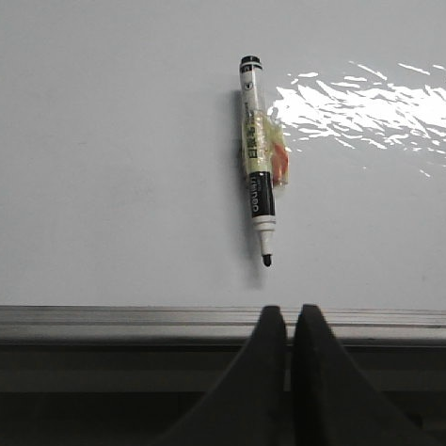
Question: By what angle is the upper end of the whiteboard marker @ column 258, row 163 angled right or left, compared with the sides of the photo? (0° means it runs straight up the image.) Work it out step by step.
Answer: Ends: upper column 247, row 56; lower column 268, row 265
Result: Left by 6°

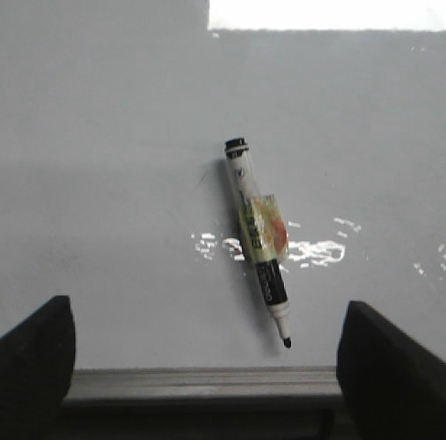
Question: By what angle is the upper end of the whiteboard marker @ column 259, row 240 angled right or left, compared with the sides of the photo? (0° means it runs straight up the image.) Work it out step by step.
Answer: Ends: upper column 233, row 139; lower column 288, row 347
Result: Left by 15°

